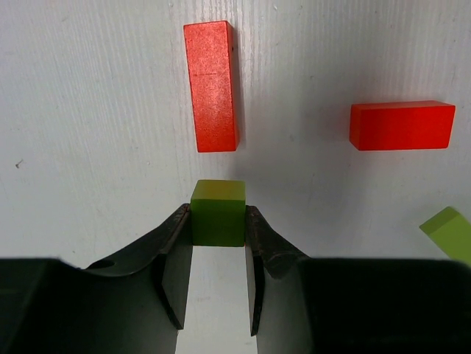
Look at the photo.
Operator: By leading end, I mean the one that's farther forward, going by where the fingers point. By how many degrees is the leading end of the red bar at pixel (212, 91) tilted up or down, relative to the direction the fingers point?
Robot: up by 60 degrees
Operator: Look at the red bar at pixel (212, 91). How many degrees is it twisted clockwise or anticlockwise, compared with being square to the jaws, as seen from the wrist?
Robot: anticlockwise by 5 degrees
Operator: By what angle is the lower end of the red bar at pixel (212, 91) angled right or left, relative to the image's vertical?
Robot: right by 6 degrees
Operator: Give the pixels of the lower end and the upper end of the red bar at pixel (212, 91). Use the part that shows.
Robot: (219, 152) and (206, 22)
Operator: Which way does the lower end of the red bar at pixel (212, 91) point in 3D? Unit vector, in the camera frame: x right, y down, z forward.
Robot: x=0.08, y=0.94, z=0.35
